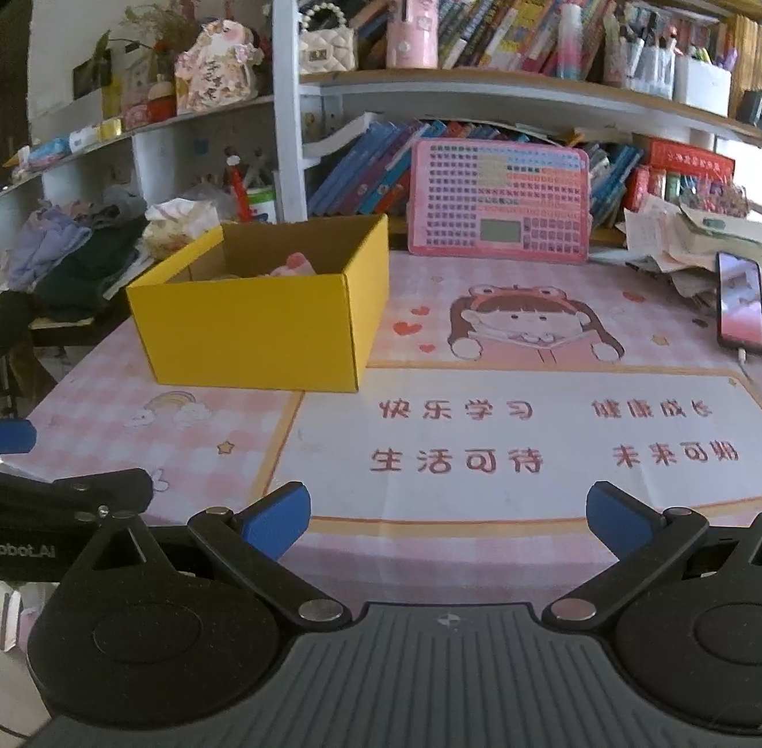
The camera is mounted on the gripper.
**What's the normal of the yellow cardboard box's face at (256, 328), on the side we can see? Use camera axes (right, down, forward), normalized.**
(-0.14, 0.57, -0.81)

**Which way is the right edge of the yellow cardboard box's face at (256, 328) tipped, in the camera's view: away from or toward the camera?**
Toward

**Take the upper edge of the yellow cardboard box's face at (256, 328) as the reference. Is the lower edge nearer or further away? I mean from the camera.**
Further away

